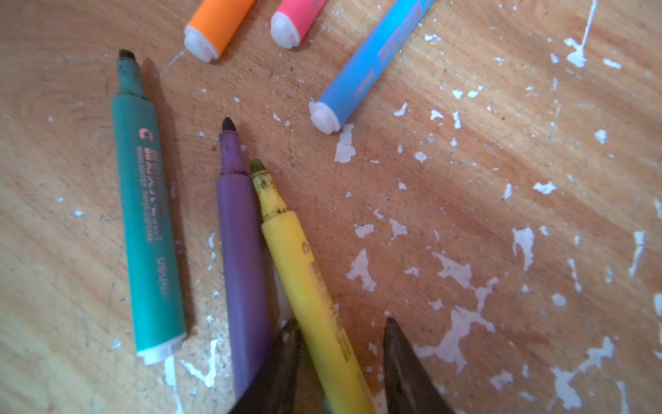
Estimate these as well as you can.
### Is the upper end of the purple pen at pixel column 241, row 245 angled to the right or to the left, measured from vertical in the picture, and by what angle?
left by 6°

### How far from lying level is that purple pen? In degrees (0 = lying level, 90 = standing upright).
0°

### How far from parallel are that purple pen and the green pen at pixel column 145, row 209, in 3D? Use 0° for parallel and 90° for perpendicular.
4°

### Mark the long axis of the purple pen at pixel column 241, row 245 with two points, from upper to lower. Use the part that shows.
column 228, row 117 and column 256, row 392

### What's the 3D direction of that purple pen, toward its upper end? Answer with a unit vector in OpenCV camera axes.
x=-0.17, y=-0.98, z=0.12

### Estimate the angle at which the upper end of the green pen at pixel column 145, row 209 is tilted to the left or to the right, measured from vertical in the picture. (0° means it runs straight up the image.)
left by 7°

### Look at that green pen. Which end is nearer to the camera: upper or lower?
lower

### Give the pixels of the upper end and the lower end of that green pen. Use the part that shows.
column 125, row 50 and column 164, row 360

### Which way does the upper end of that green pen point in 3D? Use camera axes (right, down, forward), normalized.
x=-0.24, y=-0.96, z=0.11

